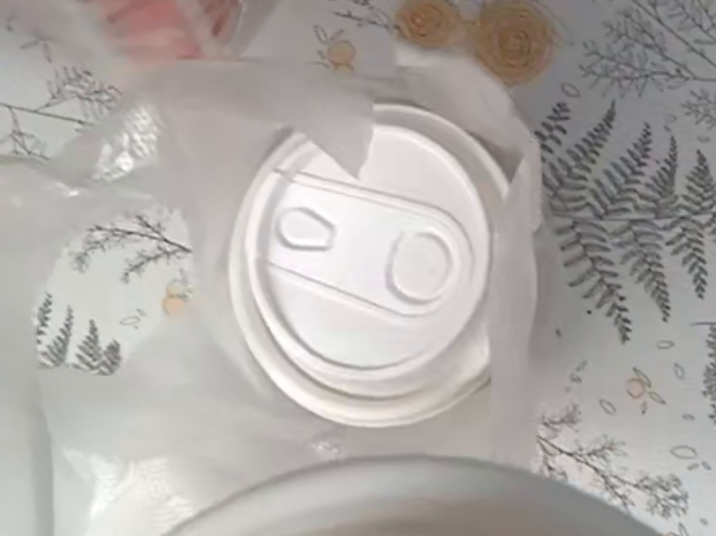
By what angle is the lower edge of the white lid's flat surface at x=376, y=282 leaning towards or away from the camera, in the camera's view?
towards by 6 degrees
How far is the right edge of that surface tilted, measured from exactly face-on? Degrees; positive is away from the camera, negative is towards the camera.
-4
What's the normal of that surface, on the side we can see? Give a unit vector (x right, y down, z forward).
[-0.09, -0.12, -0.99]
